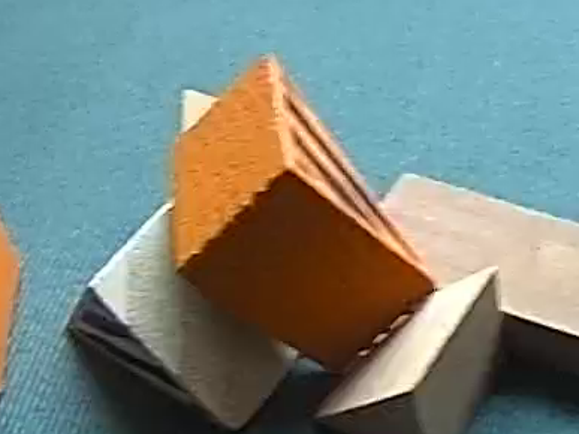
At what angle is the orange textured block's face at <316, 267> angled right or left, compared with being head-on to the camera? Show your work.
Normal (right, down, forward): (0.12, 0.52, -0.85)
Result: Right by 11°.
